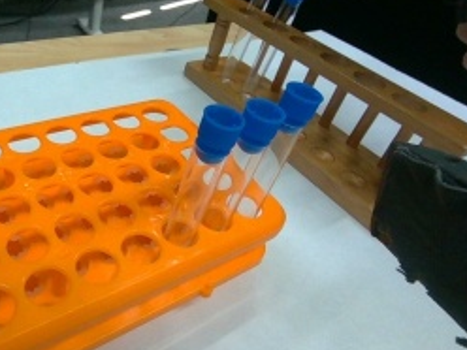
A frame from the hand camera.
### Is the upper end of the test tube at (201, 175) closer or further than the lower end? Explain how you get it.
Ends: upper (227, 106); lower (175, 244)
Axis, lower to upper (right, down, forward): [0.31, -0.72, -0.62]
Result: closer

